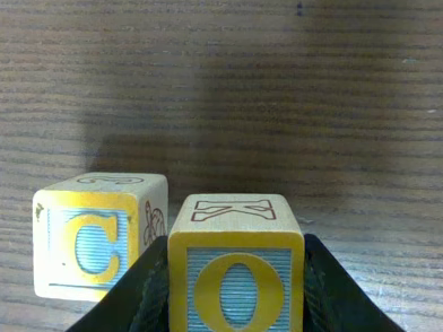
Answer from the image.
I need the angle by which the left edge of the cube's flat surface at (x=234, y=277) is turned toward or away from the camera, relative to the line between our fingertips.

0°

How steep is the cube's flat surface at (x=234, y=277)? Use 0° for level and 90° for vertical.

7°

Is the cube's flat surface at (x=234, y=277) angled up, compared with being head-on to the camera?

no

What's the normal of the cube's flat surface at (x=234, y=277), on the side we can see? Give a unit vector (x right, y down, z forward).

(-0.01, 0.08, -1.00)

